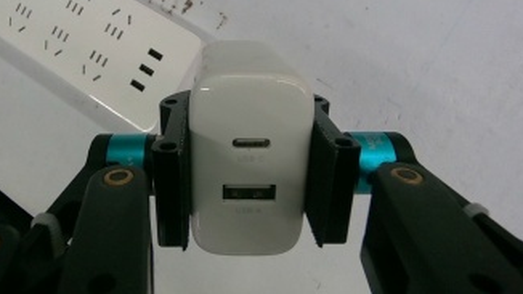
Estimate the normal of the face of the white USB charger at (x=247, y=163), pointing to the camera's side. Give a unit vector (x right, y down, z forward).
[0.15, 0.42, -0.90]
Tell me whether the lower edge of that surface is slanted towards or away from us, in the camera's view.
Away
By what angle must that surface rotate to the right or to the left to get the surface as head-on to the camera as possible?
Turn it 7 degrees left
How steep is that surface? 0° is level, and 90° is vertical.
22 degrees
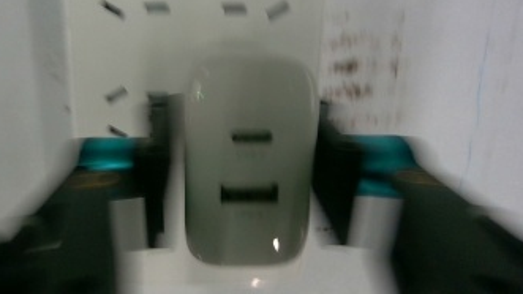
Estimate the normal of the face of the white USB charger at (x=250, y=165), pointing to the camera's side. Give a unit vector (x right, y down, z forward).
[0.14, 0.24, -0.96]
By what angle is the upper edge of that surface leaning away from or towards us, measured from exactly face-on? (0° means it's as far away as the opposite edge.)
17 degrees towards
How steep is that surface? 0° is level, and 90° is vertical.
7 degrees
